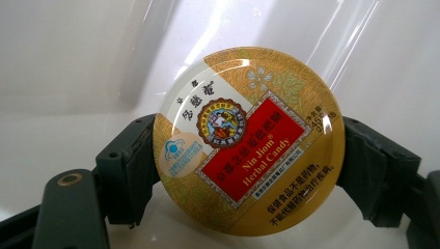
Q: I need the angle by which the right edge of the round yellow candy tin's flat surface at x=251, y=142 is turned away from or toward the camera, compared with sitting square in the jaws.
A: Toward the camera by 3 degrees
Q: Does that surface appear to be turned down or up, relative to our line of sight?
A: Down
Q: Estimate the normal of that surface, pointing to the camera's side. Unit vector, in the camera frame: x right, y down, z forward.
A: [-0.06, 0.11, -0.99]
